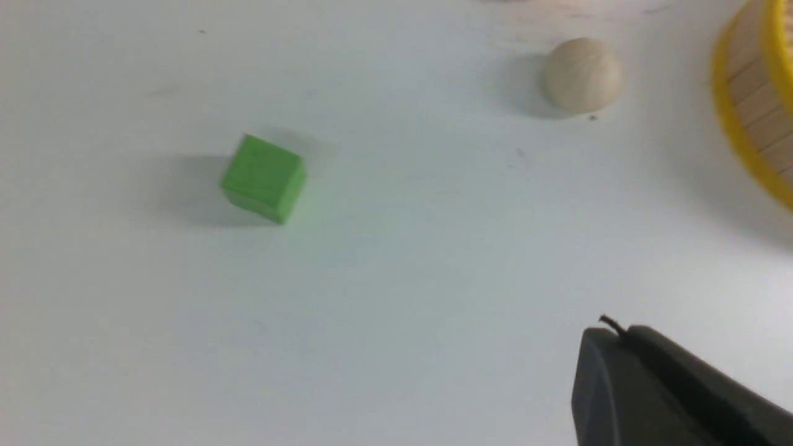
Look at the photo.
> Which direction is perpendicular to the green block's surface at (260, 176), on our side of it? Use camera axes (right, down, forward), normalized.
(0.20, -0.31, -0.93)
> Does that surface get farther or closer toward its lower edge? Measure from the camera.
closer
